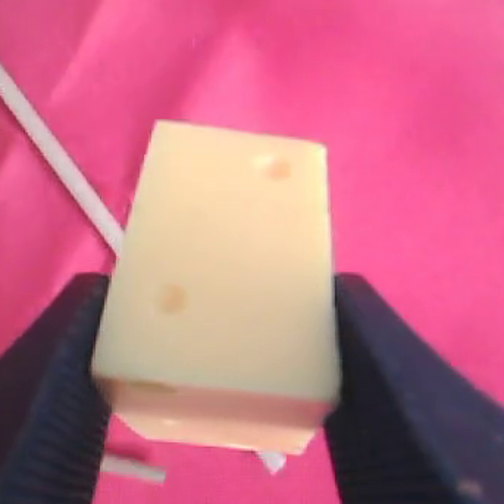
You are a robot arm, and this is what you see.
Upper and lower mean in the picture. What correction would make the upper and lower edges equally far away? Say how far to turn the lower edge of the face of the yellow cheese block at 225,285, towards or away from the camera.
Turn it 32° away from the camera.

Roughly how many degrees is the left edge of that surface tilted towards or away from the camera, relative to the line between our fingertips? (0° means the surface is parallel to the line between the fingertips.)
3° towards the camera.

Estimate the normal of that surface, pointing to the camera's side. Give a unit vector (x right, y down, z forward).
[0.11, -0.56, -0.82]

